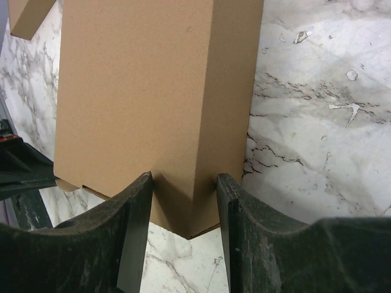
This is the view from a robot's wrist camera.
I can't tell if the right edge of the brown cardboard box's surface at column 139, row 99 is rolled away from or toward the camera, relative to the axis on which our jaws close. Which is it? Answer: Toward the camera.
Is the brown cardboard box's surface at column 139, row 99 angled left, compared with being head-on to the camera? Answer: Yep.
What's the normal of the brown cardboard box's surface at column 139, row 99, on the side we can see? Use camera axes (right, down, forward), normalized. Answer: [-0.61, 0.00, -0.79]
